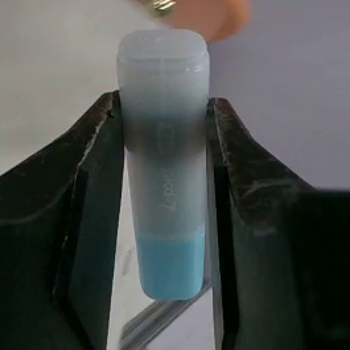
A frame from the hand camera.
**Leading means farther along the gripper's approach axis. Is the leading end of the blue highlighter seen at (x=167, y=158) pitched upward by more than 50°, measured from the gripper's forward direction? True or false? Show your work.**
Ends: upper (x=162, y=30); lower (x=172, y=300)
Axis, lower to upper (right, down, forward): [-0.02, -0.74, -0.67]
Fingers: [0.02, -0.90, 0.43]
Result: true

